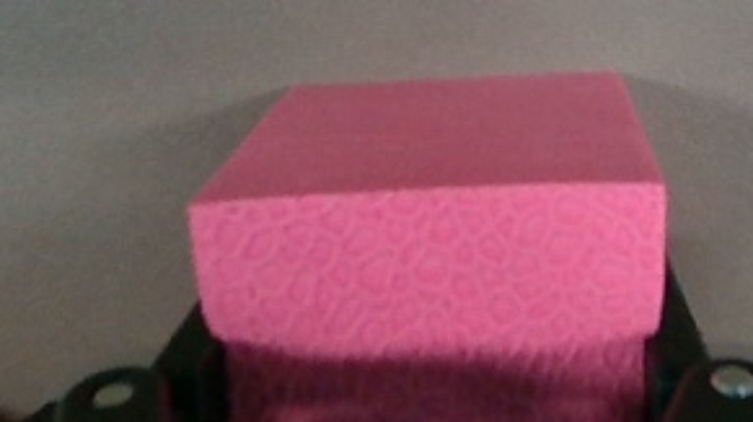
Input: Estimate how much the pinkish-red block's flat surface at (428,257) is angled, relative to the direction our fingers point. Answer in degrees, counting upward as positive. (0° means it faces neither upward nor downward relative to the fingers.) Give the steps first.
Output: Normal (right, down, forward): (-0.12, 0.41, -0.90)
Fingers: (0.12, -0.38, 0.92)
Result: -2
